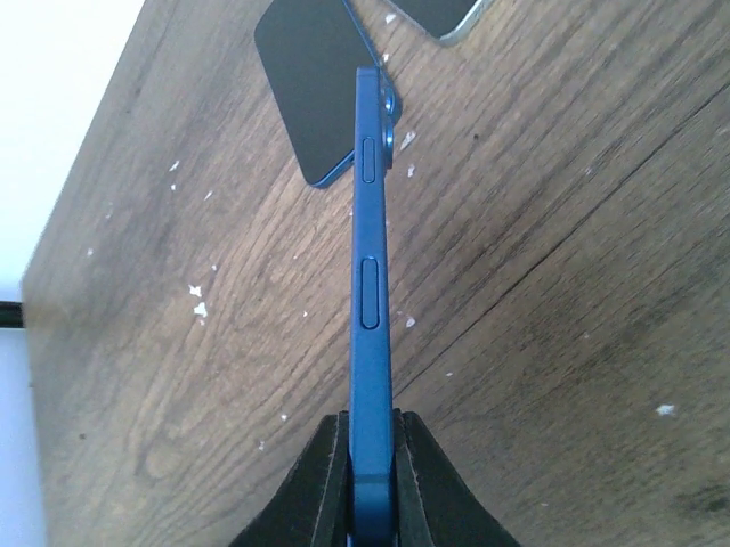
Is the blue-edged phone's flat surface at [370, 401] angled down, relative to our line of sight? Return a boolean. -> False
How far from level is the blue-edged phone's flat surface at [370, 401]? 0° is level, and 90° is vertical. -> 45°.
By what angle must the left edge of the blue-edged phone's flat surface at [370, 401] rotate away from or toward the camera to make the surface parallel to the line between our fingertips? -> Turn it away from the camera by 2°.
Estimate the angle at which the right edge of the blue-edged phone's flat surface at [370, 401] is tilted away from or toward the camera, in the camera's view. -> Away by 1°.
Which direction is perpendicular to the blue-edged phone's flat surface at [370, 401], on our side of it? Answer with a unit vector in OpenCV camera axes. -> (0.01, -0.52, -0.85)
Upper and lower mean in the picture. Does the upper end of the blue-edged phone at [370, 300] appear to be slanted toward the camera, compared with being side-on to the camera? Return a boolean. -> False
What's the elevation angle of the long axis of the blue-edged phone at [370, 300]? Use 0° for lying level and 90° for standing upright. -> 16°.
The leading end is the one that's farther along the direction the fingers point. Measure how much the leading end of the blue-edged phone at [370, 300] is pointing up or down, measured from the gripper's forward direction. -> Up by 34°.
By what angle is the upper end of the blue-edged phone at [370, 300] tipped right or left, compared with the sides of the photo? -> 0°.
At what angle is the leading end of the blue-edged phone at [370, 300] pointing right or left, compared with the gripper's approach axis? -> Right by 1°.
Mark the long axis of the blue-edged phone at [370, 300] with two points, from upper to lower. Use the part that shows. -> [372, 67] and [369, 545]
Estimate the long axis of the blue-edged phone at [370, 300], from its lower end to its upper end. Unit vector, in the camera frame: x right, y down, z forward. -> (0.01, -0.86, 0.52)
